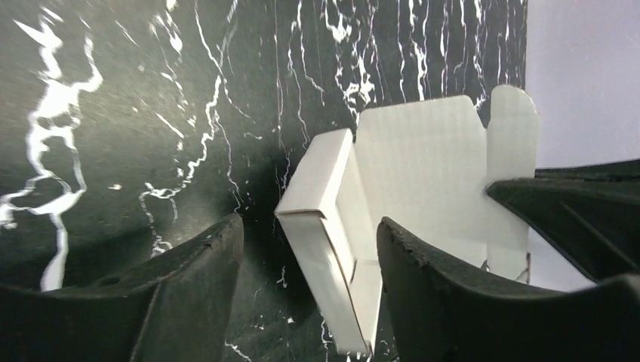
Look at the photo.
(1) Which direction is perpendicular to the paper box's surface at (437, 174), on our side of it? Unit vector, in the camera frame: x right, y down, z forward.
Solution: x=-0.32, y=0.49, z=-0.81
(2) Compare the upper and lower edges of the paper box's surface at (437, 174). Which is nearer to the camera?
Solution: upper
